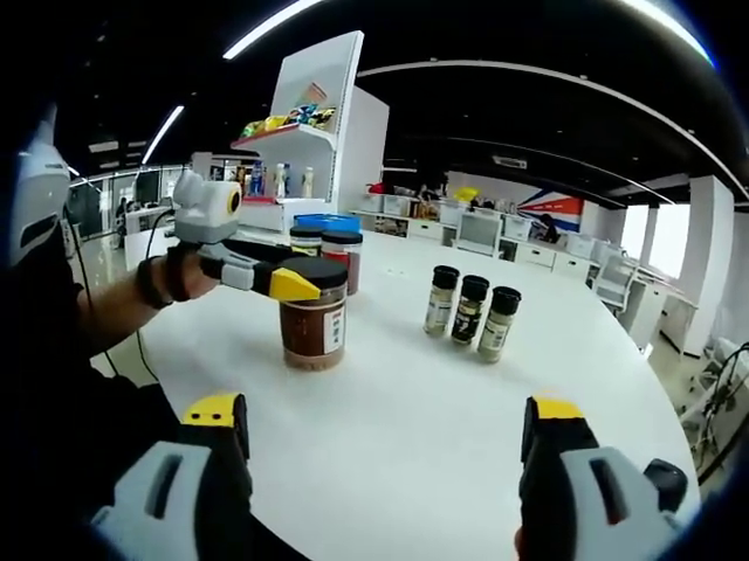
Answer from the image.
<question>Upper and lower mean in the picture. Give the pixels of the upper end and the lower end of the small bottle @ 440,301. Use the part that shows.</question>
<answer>447,266 and 432,335</answer>
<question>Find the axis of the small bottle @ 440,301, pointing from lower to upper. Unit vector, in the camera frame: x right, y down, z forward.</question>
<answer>[0.10, -0.94, -0.32]</answer>
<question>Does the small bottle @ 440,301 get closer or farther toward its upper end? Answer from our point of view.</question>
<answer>Closer</answer>
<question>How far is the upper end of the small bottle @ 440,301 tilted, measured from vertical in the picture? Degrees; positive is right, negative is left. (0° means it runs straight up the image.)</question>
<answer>12</answer>
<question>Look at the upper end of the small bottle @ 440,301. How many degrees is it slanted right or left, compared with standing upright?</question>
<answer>0 degrees</answer>
